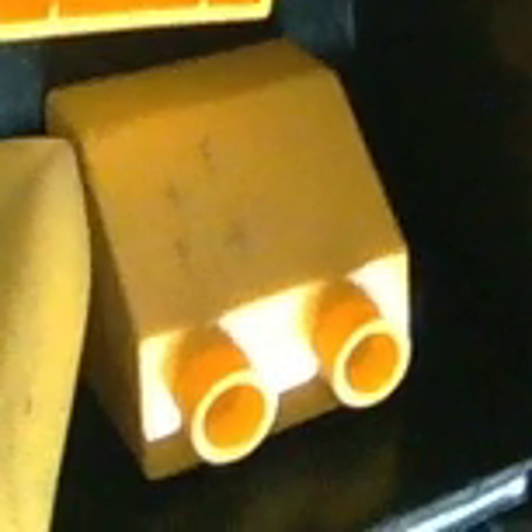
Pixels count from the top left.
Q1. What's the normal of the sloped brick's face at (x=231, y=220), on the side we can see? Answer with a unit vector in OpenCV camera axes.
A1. (0.23, -0.36, -0.90)

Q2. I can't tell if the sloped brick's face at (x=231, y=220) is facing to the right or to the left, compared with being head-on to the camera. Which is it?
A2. Right.

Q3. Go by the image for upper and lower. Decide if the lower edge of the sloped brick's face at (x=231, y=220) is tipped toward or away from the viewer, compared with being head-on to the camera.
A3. Toward.

